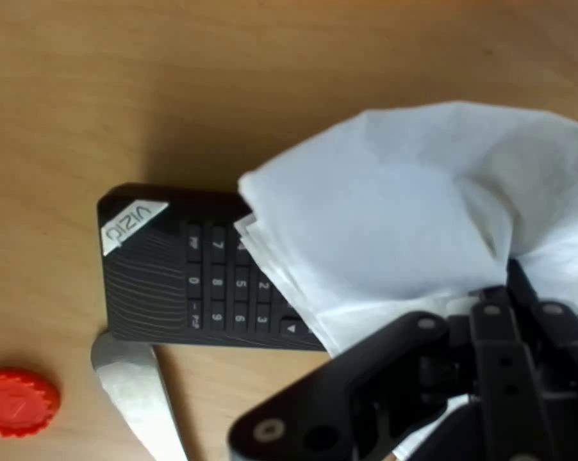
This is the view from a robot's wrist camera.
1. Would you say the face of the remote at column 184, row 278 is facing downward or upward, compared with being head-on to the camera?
Downward.
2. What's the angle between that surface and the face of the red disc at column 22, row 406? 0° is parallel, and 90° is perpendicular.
5 degrees.
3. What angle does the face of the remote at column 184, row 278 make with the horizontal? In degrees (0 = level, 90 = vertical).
6 degrees.
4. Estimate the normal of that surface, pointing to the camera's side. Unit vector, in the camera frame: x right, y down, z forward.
(-0.07, 0.31, -0.95)
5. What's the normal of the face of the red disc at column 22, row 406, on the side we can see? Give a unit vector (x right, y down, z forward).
(-0.11, 0.38, -0.92)
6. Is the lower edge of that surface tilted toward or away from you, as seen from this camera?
Away from me.
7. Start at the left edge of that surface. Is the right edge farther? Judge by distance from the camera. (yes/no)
No.
